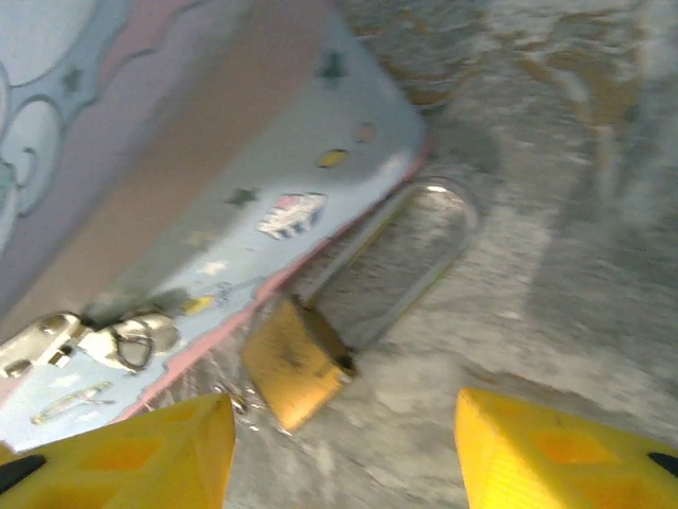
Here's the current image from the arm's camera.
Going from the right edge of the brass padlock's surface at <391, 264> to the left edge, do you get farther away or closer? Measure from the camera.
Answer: farther away
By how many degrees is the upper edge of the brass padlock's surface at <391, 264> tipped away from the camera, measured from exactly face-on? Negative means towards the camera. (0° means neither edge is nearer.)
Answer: 3
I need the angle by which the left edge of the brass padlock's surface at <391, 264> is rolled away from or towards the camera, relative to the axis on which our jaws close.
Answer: away from the camera by 28°
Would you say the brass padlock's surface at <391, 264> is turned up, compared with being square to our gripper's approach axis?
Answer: yep
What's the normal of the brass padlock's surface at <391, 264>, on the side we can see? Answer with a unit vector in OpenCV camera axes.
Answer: x=-0.49, y=-0.07, z=-0.87
